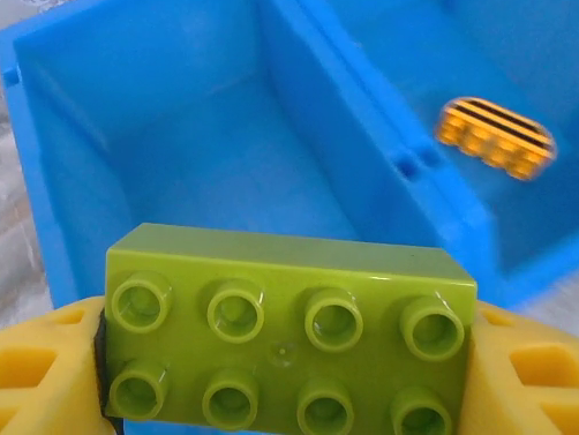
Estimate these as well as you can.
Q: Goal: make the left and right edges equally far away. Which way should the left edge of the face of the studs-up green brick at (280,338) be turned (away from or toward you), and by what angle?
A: turn it 3 degrees toward me
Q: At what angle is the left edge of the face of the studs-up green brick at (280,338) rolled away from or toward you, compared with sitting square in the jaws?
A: 3 degrees away
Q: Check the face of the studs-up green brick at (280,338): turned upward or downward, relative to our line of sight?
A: down
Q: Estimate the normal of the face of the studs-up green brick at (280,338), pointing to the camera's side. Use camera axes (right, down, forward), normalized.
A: x=-0.03, y=0.20, z=-0.98
